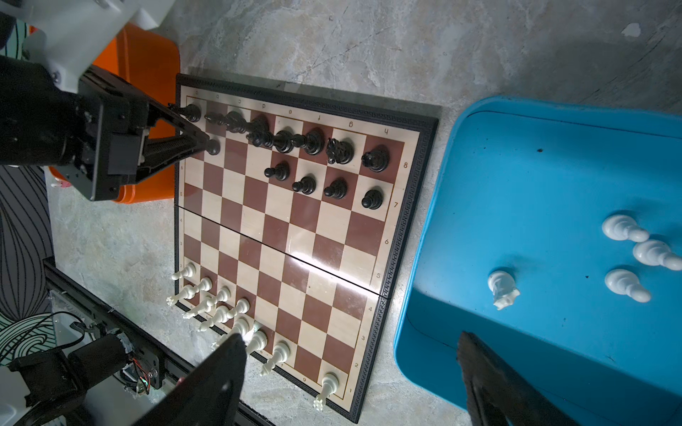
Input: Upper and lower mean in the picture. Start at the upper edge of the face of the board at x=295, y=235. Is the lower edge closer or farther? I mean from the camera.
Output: Farther
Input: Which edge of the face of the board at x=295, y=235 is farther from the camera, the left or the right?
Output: The left edge
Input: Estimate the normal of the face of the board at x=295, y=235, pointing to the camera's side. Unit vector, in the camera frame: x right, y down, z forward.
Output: (-0.41, 0.18, -0.89)
